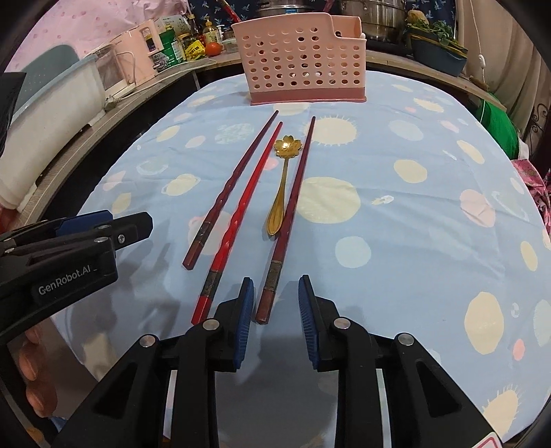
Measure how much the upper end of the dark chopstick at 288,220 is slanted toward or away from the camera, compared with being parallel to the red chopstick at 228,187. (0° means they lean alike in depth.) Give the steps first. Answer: Ends: upper 314,116; lower 260,324
Axis, lower to upper (right, down, forward): (0.24, -0.79, 0.56)
Other ends: upper 278,110; lower 186,268
Other axis, lower to upper: (0.28, -0.79, 0.54)
Result: Away by 1°
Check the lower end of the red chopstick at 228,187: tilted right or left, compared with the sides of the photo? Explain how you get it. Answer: Ends: lower 186,268; upper 278,110
Result: Left
